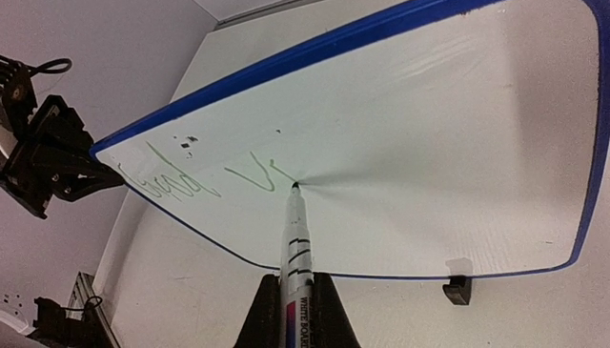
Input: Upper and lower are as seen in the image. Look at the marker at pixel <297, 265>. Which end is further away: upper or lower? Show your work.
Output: Ends: upper <297, 183>; lower <296, 347>
Axis, lower to upper (right, down, forward): x=-0.02, y=-0.41, z=0.91
Result: The upper end
